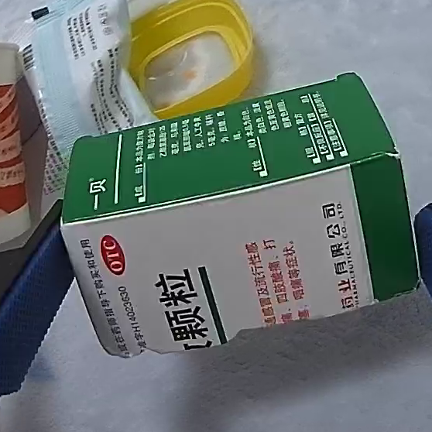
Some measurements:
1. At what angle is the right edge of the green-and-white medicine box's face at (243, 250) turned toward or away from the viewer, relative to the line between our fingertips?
1° away
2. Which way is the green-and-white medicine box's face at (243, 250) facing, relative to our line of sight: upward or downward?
down
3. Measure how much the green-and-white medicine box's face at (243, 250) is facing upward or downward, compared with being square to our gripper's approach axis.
12° up
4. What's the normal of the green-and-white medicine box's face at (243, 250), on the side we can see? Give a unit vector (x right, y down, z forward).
x=-0.05, y=0.32, z=-0.95
